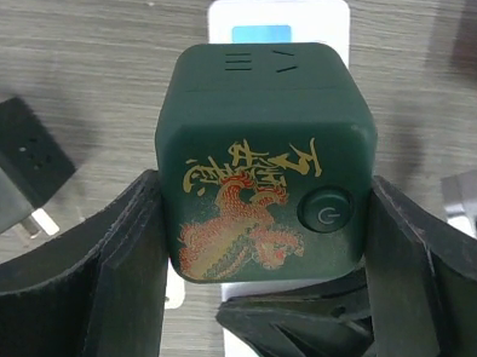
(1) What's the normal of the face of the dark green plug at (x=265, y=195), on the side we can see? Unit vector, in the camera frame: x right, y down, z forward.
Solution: [0.01, 0.53, -0.84]
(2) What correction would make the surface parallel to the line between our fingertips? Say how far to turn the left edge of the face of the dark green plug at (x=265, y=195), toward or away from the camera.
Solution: Turn it away from the camera by 4 degrees
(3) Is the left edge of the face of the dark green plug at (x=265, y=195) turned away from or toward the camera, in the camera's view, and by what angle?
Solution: Toward the camera by 4 degrees
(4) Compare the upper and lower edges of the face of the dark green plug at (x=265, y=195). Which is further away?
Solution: The lower edge
